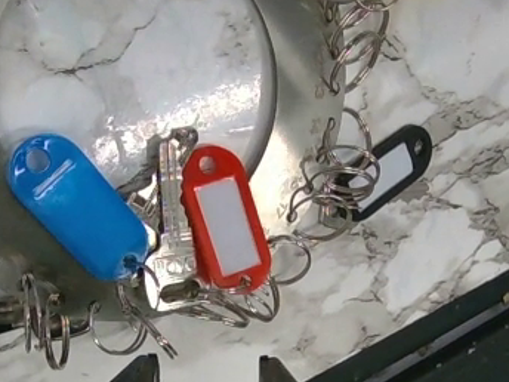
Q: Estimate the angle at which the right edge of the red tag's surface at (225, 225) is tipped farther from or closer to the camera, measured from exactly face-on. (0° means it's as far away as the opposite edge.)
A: Farther from the camera by 17°
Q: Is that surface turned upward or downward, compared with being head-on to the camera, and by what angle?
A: Upward by 4°
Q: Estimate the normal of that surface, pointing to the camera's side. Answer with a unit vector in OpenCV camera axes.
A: (0.34, -0.12, -0.93)
